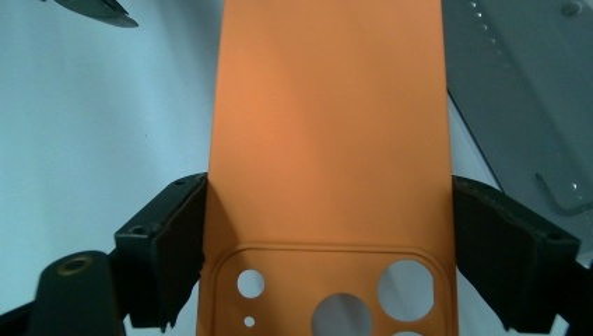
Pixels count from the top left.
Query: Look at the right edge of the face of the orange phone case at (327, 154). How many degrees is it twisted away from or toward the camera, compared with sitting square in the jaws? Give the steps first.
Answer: Normal (right, down, forward): [-0.03, -0.18, -0.98]
Line between the fingertips: [1.00, 0.01, 0.01]
Result: Toward the camera by 2°
